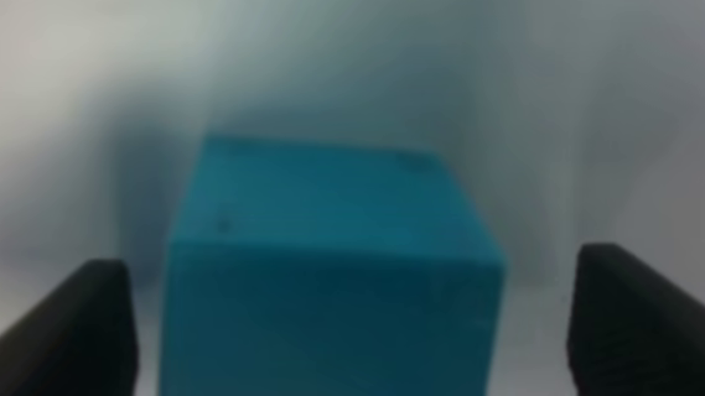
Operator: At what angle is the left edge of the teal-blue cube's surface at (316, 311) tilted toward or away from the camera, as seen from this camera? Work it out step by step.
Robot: Normal (right, down, forward): (0.12, 0.33, -0.94)
Result: Toward by 5°
